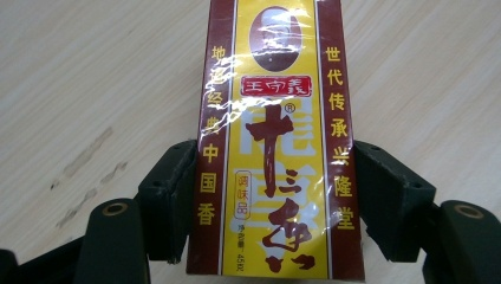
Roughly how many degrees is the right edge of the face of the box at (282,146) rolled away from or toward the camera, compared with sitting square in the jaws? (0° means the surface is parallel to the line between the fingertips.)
3° toward the camera
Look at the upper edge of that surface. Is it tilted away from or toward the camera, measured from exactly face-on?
away from the camera
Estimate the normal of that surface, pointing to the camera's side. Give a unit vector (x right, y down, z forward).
(-0.05, -0.29, -0.96)
